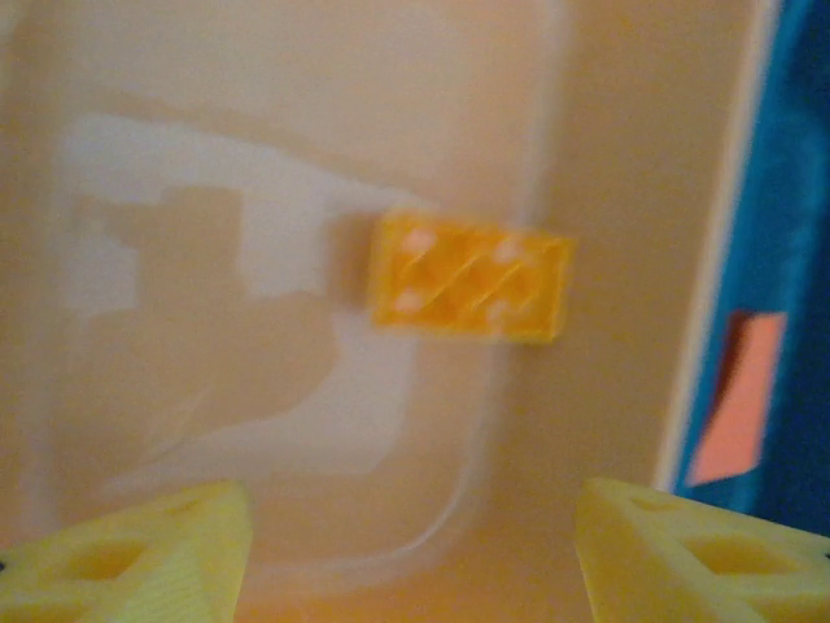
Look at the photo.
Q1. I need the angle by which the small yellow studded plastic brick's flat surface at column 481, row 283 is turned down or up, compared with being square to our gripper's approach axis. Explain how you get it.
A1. Normal (right, down, forward): (0.43, 0.13, -0.89)
Fingers: (-0.02, -0.44, 0.90)
Result: 17° up

